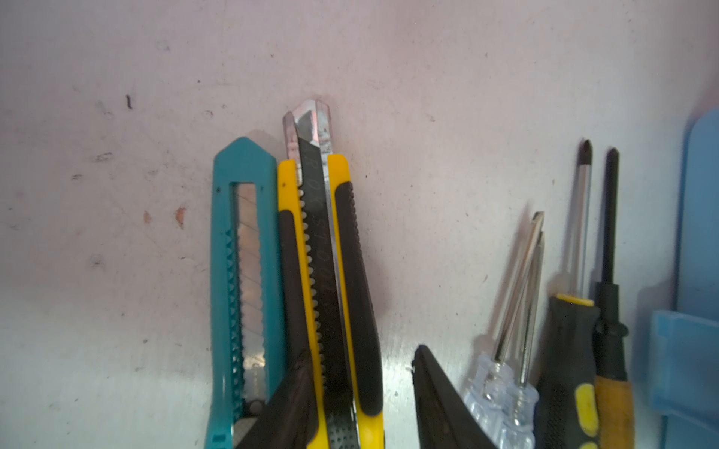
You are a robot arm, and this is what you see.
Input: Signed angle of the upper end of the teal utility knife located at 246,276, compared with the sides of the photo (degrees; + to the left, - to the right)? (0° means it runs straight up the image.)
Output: -1
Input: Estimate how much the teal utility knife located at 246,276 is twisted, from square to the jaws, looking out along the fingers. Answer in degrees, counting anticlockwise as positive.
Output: -2
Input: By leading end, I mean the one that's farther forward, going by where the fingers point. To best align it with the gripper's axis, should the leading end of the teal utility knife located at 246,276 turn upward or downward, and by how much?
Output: Turn it down by 65 degrees.
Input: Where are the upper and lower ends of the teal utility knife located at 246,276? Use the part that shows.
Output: 248,138 and 244,445
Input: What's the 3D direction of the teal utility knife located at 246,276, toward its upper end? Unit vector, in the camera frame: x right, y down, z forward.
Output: x=0.03, y=-1.00, z=-0.04
